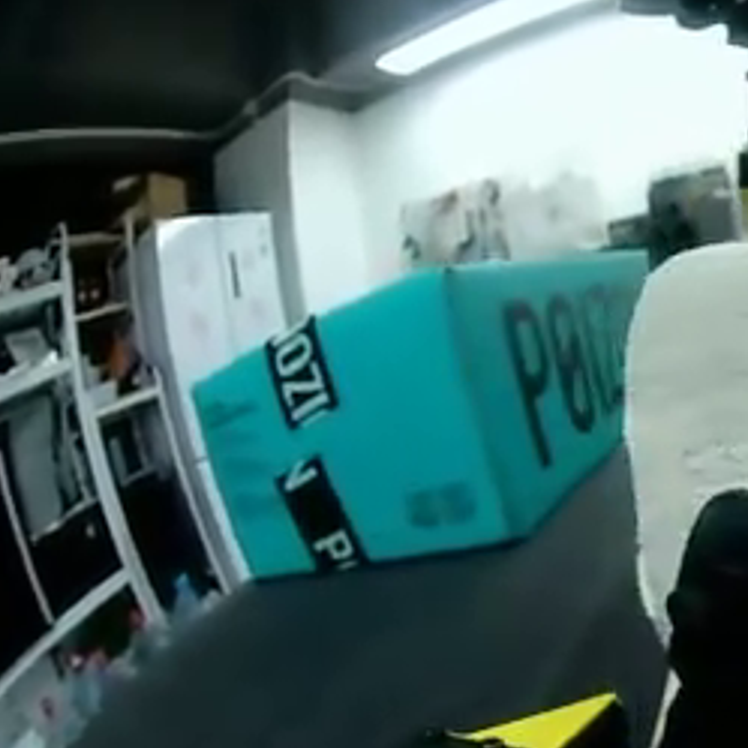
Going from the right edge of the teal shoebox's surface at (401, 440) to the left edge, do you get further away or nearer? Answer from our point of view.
Further away
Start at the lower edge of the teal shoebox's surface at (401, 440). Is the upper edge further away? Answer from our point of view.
Nope
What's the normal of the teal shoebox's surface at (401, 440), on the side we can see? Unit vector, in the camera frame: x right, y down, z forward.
[-0.62, 0.21, -0.76]
